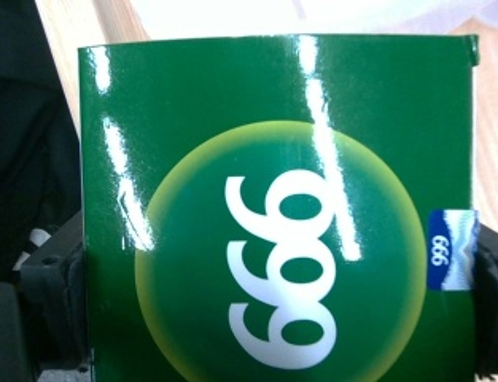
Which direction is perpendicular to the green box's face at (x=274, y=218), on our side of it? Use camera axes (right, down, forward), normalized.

(0.03, 0.05, -1.00)

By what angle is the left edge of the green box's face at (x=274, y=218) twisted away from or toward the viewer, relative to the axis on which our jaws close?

1° away.

